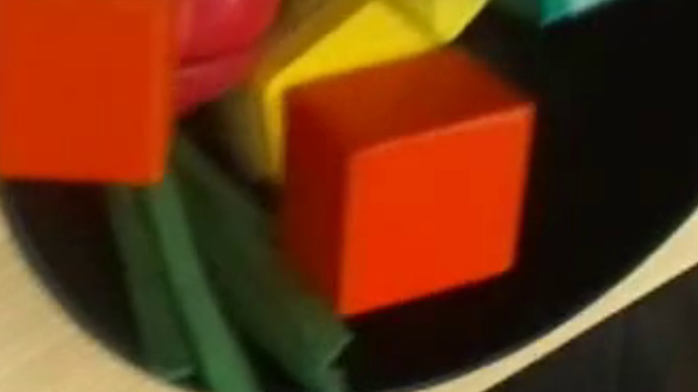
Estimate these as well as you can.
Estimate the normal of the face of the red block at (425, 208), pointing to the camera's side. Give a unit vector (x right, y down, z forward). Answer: (0.41, 0.45, -0.80)
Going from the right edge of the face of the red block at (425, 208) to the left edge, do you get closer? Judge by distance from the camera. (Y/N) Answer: Y
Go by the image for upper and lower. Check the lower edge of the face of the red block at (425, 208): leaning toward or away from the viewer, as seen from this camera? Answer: away
